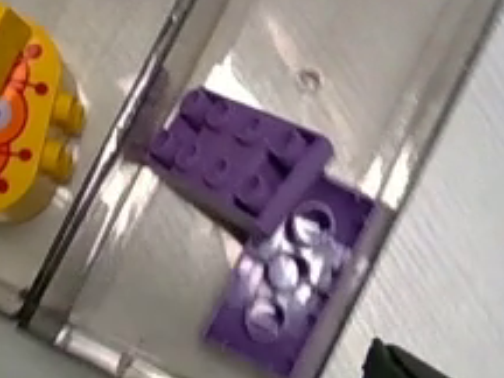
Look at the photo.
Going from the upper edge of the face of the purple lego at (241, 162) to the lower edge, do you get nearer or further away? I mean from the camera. Nearer.
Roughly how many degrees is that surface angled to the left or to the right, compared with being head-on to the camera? 9 degrees left.
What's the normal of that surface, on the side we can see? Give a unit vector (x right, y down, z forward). (-0.13, -0.26, -0.96)
